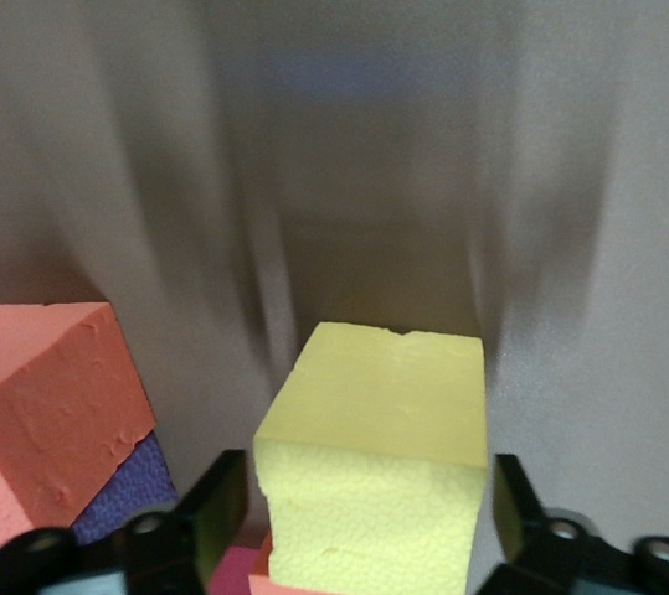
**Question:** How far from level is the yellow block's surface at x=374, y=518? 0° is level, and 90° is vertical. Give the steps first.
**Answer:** Normal (right, down, forward): x=-0.25, y=0.41, z=-0.88
Up: x=-0.24, y=0.44, z=-0.87
Result: 1 degree

